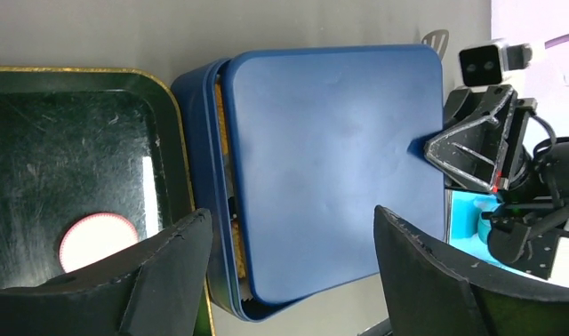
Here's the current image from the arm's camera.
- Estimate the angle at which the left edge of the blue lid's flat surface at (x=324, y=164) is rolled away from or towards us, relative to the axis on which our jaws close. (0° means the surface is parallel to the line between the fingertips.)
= Towards us by 27°.
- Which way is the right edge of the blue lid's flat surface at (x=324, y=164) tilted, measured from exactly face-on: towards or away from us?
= Away from us.
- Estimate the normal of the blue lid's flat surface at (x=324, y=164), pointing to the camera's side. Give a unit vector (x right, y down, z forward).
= [0.42, 0.10, -0.90]
